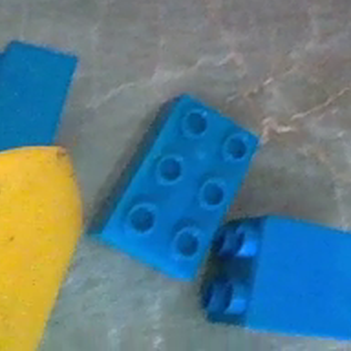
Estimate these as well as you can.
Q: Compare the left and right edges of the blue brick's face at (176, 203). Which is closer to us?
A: left
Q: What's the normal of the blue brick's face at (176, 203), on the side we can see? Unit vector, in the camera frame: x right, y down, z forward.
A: (0.34, -0.08, -0.94)
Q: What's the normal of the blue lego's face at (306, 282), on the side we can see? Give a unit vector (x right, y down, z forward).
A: (0.31, -0.06, -0.95)
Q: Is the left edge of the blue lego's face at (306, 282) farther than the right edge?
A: no
